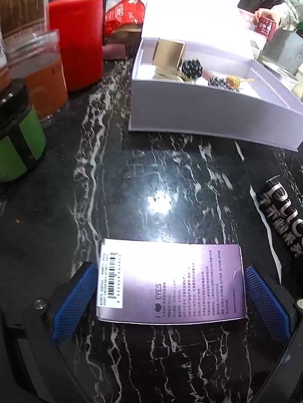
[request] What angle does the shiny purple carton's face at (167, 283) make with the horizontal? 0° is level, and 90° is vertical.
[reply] 2 deg
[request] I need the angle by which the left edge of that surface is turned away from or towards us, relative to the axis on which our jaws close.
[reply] 5 deg towards us
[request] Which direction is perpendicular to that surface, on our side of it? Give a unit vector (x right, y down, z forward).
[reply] (0.02, -0.53, -0.85)
